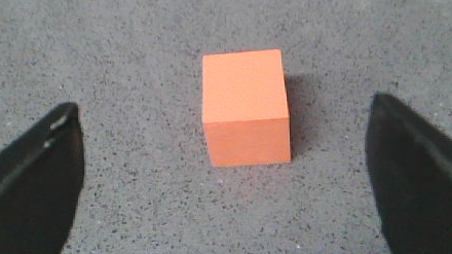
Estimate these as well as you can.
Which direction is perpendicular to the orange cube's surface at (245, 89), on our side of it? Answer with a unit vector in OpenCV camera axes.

x=-0.08, y=-0.53, z=-0.84

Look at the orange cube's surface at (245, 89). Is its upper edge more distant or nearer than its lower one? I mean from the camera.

more distant

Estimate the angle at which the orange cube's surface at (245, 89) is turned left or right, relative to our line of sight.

left by 4 degrees

